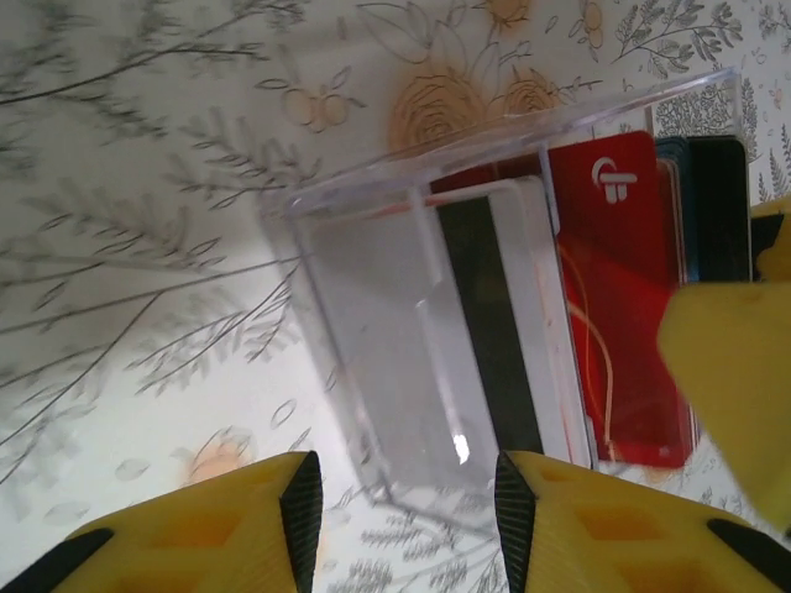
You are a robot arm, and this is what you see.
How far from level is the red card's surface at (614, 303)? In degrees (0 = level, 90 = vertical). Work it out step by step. Normal (right, down, forward): (-0.47, 0.32, -0.82)
Up: (0.53, 0.14, -0.83)
Result: 61°
